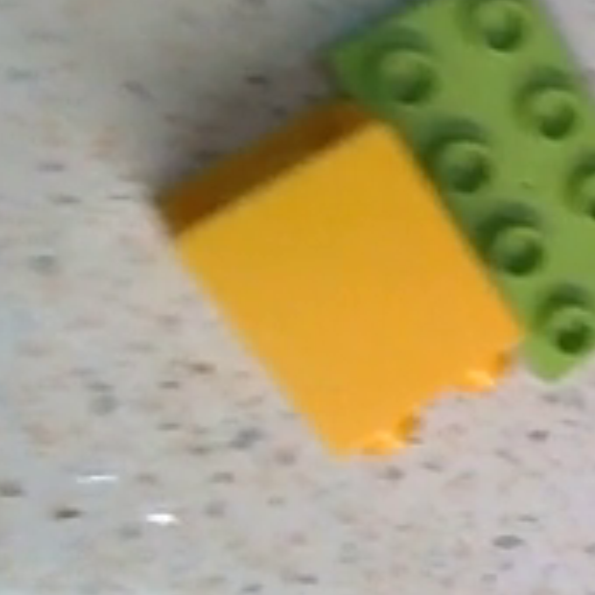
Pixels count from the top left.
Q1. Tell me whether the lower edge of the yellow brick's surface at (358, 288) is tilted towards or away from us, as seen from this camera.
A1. away

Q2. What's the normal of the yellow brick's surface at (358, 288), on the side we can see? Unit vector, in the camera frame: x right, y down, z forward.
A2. [0.13, 0.24, -0.96]

